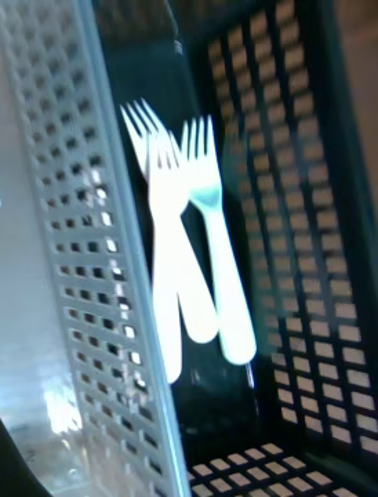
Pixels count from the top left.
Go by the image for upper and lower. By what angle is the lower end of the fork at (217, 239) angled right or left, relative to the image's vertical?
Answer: Right by 11 degrees
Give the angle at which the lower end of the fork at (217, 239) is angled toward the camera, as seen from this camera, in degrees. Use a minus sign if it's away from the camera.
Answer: -7
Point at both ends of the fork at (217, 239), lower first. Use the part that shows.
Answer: (242, 363) and (193, 120)
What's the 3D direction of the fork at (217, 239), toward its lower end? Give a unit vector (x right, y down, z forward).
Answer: [0.17, 0.98, 0.13]
